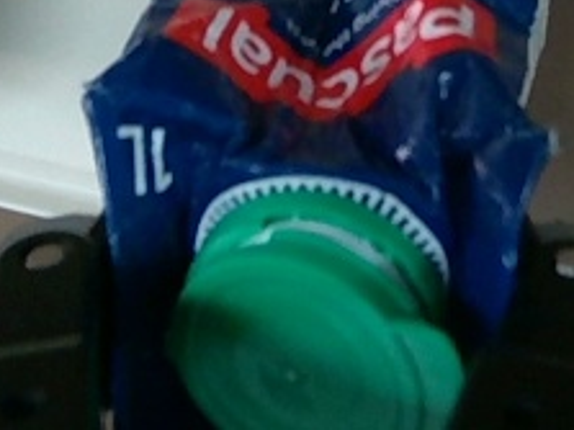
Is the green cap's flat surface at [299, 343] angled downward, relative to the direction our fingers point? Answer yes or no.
yes
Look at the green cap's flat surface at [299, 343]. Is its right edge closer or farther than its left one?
closer
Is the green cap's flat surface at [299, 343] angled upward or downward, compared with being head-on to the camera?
down
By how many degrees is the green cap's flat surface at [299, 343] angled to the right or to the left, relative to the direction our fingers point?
10 degrees left
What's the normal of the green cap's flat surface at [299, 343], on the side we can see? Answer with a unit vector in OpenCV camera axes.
x=-0.26, y=0.59, z=-0.77
